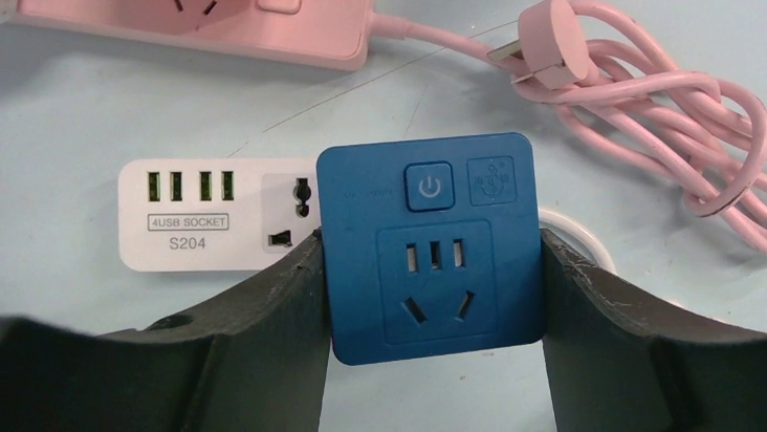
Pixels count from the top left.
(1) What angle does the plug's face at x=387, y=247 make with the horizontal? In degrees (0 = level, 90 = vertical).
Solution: 3 deg
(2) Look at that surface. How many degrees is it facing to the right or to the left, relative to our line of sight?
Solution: 2 deg left
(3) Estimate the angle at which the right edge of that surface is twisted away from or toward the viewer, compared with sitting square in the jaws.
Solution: 5 deg away
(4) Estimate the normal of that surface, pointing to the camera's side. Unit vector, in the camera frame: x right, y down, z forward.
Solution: x=-0.05, y=0.03, z=-1.00
